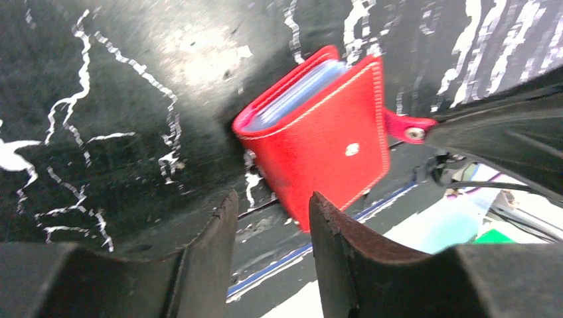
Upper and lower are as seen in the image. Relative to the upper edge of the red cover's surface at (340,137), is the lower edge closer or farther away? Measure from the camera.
Farther away.
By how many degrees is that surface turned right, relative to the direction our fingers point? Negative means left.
31
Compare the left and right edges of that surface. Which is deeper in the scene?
Right.
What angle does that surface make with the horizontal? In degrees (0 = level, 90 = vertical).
8 degrees.
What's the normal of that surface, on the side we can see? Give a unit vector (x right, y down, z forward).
x=0.52, y=0.55, z=-0.65
